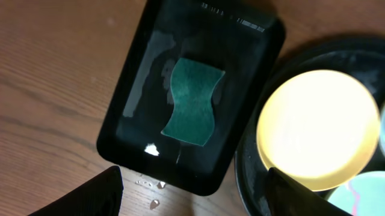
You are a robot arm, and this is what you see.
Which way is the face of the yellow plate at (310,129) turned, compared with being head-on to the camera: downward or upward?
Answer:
Down
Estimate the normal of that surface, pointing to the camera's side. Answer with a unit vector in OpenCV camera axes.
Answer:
(-0.01, 0.11, -0.99)
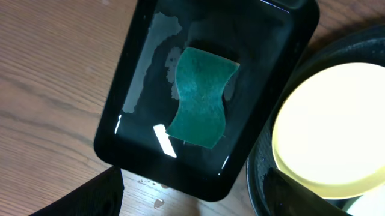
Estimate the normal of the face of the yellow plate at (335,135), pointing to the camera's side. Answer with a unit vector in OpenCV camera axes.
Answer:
(-0.05, 0.22, -0.97)
